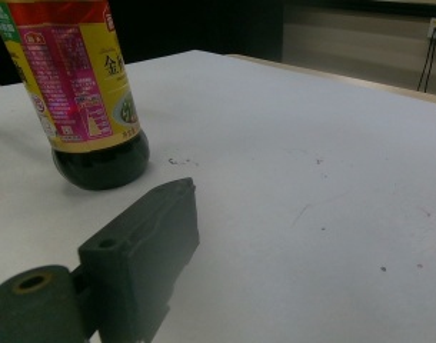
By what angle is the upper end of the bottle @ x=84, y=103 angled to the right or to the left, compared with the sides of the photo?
left by 20°
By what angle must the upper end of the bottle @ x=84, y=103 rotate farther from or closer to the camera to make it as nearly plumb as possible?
turn it closer to the camera by 4°
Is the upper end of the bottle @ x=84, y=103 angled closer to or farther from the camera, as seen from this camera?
closer
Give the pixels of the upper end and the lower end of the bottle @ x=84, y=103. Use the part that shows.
x=45, y=0 and x=115, y=187
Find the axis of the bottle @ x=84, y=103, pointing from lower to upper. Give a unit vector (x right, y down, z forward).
[-0.15, -0.87, -0.46]
